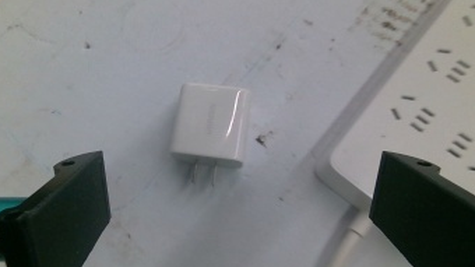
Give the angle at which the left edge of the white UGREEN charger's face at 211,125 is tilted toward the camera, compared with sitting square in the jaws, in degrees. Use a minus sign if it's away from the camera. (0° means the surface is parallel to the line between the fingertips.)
-3
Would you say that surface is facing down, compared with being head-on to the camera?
No.
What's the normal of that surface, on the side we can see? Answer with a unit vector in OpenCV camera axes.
(0.03, -0.30, -0.95)
